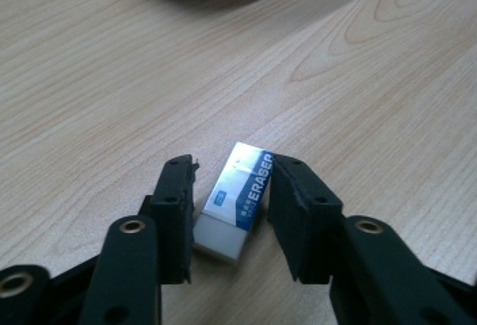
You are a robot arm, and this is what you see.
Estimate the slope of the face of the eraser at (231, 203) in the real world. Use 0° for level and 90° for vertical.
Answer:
1 degree
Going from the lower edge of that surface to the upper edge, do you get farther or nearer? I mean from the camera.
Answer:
farther
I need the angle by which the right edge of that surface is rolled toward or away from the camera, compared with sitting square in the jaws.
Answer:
1 degree toward the camera
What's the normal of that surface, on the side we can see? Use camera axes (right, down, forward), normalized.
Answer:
[0.09, -0.51, -0.86]
